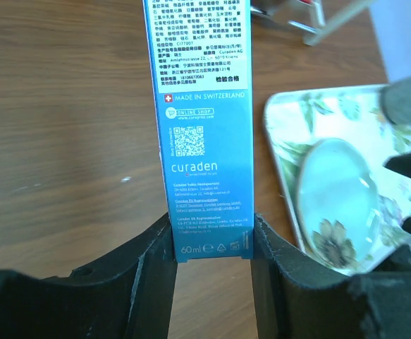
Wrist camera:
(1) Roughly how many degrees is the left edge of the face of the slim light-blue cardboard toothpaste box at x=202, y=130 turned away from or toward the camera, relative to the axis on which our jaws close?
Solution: 0 deg.
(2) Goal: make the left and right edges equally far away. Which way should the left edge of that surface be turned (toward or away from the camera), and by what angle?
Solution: Turn it toward the camera by 4 deg.
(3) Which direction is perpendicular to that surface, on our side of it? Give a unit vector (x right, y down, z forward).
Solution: x=-0.07, y=0.26, z=-0.96
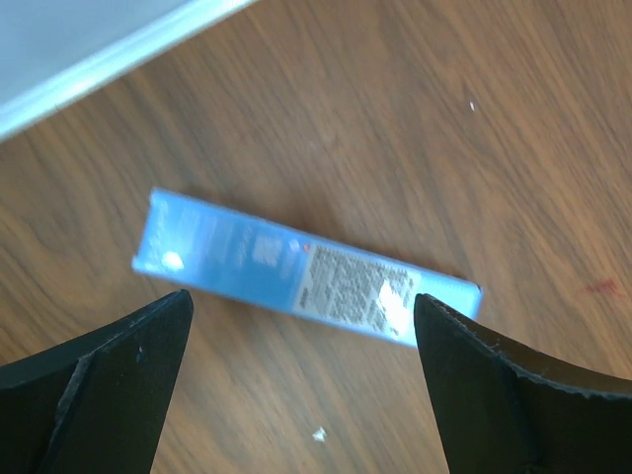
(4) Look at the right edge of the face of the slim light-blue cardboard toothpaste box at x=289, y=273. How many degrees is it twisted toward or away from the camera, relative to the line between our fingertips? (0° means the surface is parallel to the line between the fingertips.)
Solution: Away by 5 deg.
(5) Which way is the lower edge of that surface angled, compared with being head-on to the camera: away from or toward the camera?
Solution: Away.
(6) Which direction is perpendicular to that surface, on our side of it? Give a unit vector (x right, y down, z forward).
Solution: x=0.09, y=0.08, z=-0.99
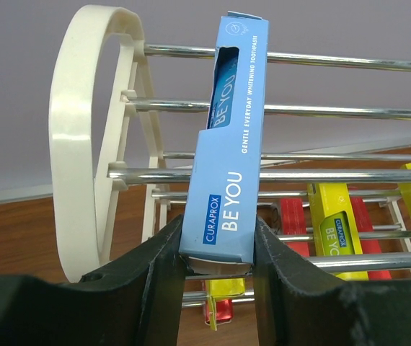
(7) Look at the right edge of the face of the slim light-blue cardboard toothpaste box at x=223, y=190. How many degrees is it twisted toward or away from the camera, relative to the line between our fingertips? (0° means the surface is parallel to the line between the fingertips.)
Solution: Away by 2 deg.
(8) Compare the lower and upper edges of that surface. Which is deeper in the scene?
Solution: Upper.
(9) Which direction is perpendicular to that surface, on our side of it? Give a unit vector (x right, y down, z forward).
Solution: x=-0.04, y=-0.47, z=-0.88
